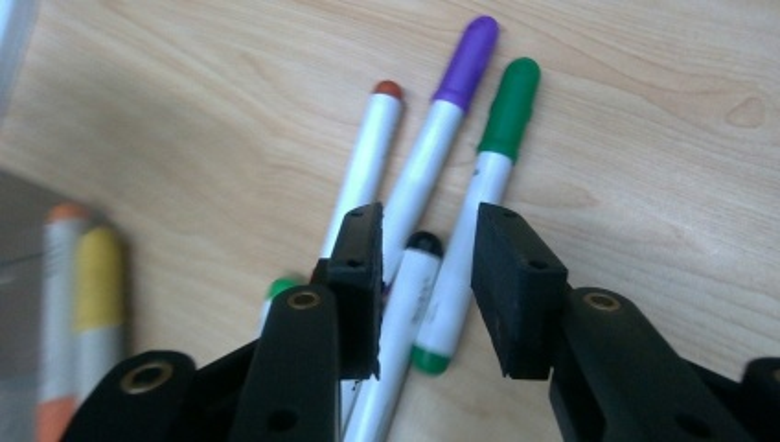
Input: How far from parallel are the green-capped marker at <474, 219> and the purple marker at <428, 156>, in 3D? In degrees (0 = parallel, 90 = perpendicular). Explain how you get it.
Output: Ends: upper <525, 58>; lower <424, 372>
Axis, lower to upper (right, down, forward): x=0.33, y=-0.93, z=0.15
Other ends: upper <487, 16>; lower <374, 281>
Other axis, lower to upper: x=0.39, y=-0.91, z=0.12
Result: 4 deg
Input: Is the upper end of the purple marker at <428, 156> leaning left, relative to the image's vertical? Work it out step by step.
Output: Ends: upper <487, 16>; lower <374, 281>
Result: no
